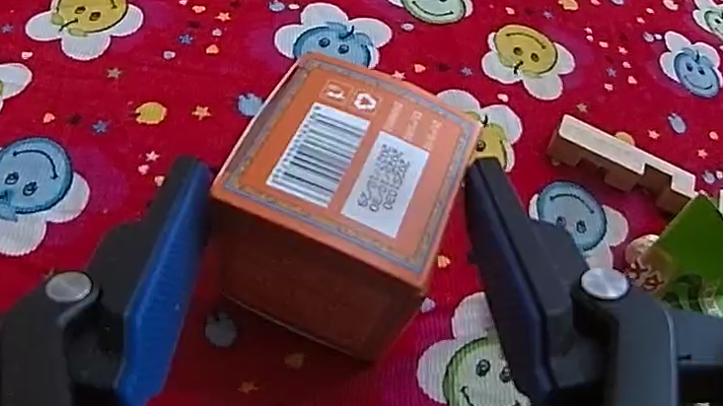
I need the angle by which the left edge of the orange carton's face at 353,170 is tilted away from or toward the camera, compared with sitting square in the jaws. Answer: 8 degrees toward the camera
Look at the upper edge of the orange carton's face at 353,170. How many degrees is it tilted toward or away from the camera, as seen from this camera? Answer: 32 degrees away from the camera
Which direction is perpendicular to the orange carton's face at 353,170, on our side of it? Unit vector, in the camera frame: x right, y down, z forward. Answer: x=0.17, y=-0.48, z=-0.86
